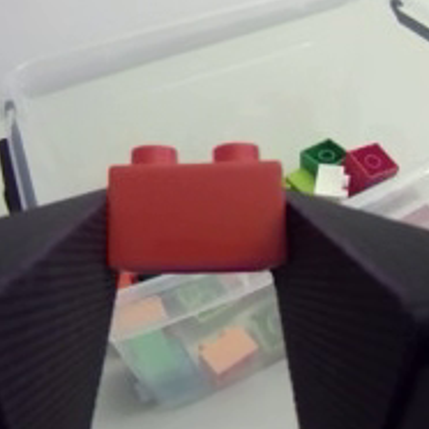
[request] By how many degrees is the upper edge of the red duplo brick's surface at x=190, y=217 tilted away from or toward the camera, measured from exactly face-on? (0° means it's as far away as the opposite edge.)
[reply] 0 degrees
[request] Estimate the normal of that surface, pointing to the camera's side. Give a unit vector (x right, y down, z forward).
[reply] (0.01, 0.00, -1.00)
